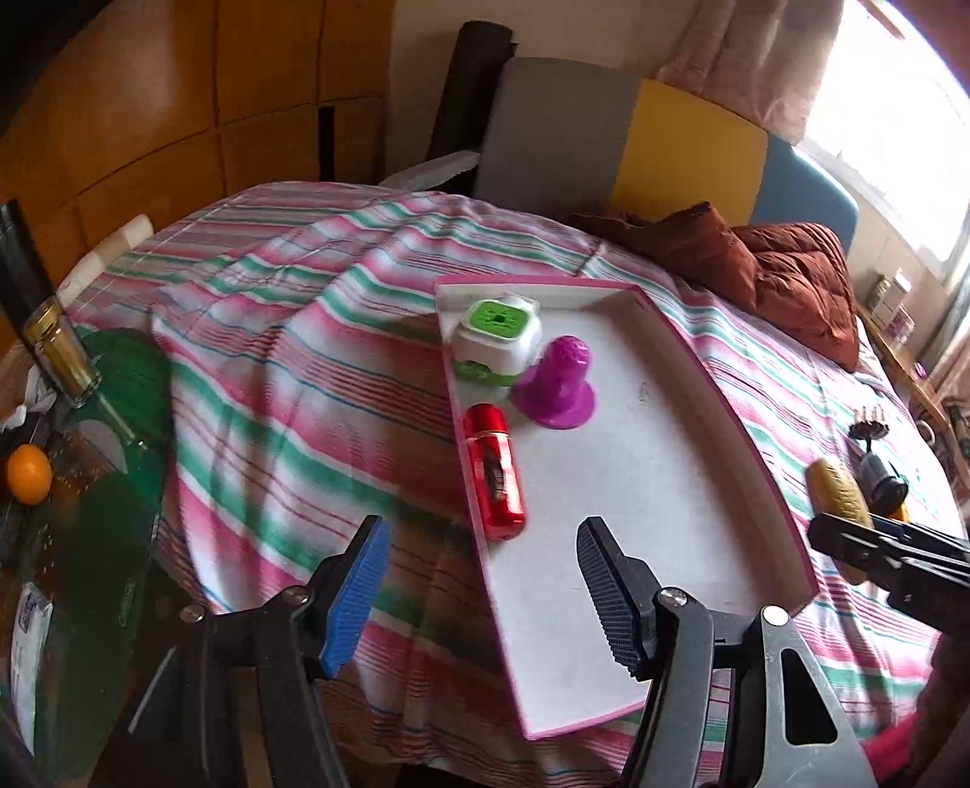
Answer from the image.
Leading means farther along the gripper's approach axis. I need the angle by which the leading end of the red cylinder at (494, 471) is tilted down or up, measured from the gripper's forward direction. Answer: Up by 40°.
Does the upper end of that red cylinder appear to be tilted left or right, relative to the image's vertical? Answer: Left.
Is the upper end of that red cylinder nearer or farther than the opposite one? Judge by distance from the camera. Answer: Farther.
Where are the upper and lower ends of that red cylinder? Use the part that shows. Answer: (483, 402) and (505, 539)
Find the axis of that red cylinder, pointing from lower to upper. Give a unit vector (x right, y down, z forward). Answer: (-0.13, -0.77, 0.63)
